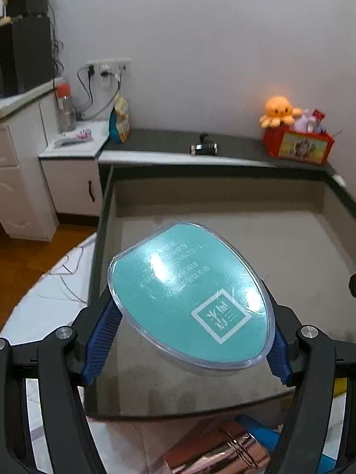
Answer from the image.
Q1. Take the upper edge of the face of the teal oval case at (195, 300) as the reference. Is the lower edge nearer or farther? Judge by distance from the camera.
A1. nearer

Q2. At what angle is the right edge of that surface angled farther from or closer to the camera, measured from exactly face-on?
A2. farther from the camera by 5 deg

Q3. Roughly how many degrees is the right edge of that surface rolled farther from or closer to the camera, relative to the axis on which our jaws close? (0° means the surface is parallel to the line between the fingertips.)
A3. farther from the camera by 1 deg

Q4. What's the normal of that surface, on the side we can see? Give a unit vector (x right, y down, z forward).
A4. x=0.02, y=-0.60, z=-0.80

